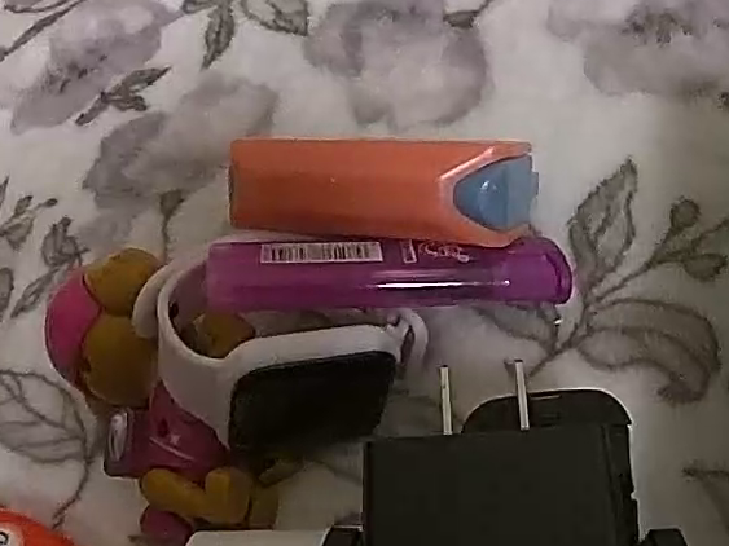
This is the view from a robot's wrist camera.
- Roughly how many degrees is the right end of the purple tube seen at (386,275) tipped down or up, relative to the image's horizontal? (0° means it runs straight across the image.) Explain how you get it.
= Ends: right (574,275); left (198,279)
Result: 1° up.
